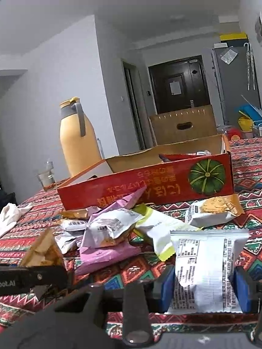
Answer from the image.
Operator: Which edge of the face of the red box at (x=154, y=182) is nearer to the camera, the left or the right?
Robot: right
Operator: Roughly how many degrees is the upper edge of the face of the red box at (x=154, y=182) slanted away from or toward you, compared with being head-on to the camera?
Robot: toward by 23°
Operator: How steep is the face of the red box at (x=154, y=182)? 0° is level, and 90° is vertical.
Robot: 87°
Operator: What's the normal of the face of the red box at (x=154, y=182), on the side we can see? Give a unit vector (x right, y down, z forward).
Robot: [-0.32, 0.35, -0.88]
